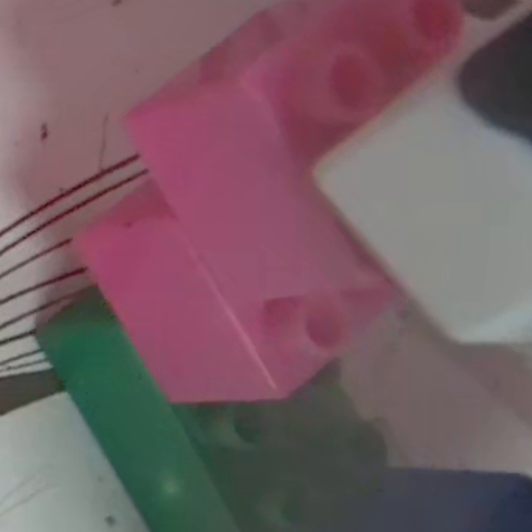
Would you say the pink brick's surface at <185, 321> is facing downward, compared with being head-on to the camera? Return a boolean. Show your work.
Normal (right, down, forward): (-0.56, 0.46, -0.69)
Result: True
